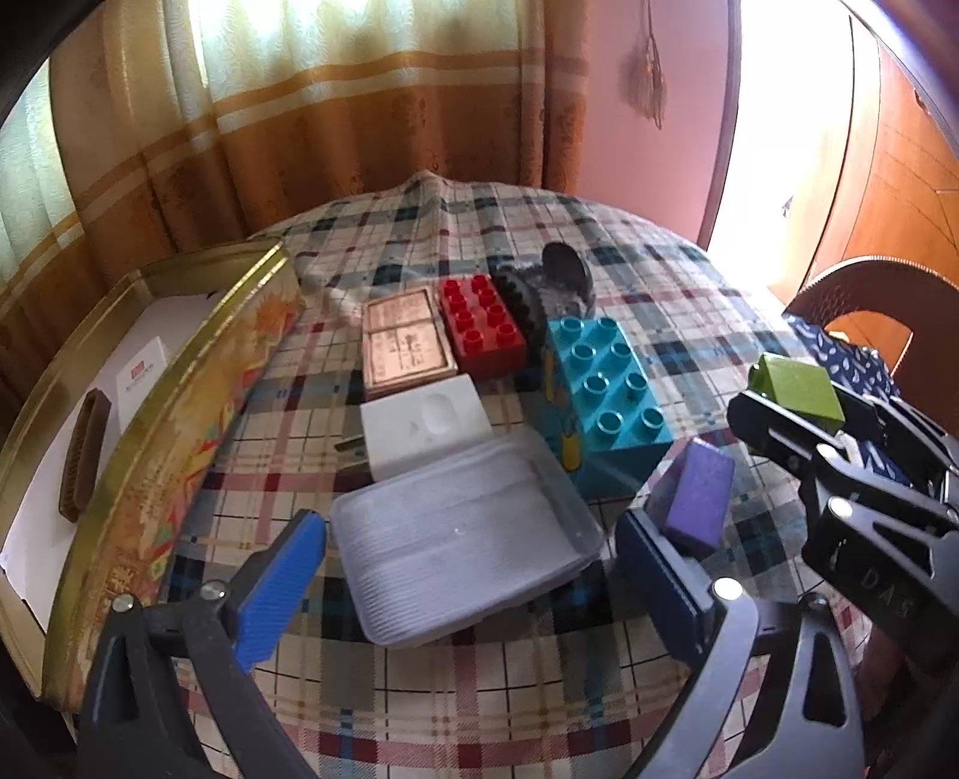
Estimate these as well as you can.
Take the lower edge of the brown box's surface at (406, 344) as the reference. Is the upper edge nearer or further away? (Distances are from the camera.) Further away
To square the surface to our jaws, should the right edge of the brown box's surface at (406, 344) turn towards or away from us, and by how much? Turn it away from us by 6 deg
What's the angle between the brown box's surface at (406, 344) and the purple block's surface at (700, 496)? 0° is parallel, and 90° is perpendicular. 2 deg
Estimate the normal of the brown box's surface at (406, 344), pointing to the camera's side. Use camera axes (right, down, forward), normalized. (-0.08, -0.66, -0.75)
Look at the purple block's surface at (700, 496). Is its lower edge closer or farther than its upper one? Closer
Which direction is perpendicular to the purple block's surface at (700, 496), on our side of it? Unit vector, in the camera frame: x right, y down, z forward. (-0.05, -0.66, -0.75)
